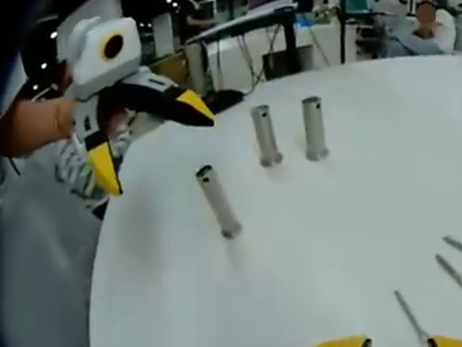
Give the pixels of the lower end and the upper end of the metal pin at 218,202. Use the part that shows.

235,236 and 203,167

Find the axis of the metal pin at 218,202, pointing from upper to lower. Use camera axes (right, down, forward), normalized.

[0.34, 0.81, 0.47]

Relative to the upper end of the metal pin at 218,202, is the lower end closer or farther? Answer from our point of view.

Farther

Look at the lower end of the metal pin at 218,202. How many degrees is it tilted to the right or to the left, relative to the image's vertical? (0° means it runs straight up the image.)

25° right

